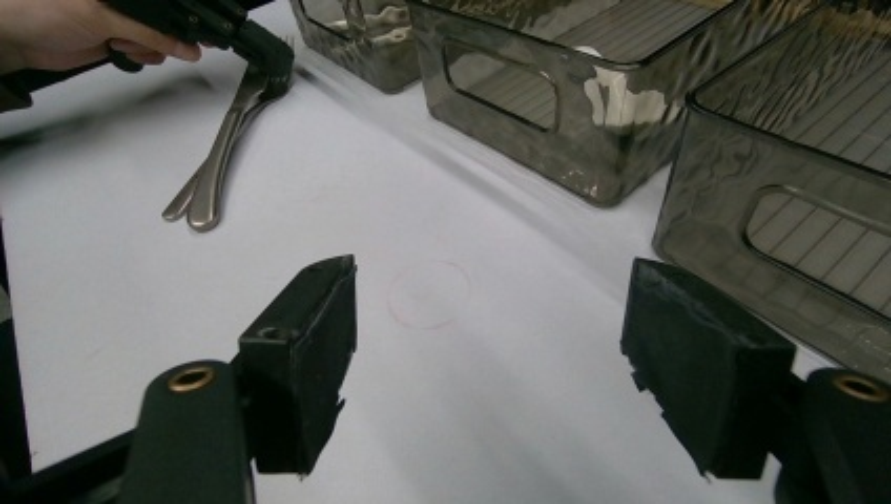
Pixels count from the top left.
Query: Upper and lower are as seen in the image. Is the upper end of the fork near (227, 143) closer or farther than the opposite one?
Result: Farther.
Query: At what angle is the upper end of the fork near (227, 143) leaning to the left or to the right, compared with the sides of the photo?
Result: To the right by 28 deg.
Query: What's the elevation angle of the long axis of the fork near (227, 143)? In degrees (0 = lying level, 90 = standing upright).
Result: 3 deg.
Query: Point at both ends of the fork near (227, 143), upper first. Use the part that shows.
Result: (271, 60) and (183, 227)
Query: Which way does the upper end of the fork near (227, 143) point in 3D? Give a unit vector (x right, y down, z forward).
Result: (0.04, -0.78, 0.62)
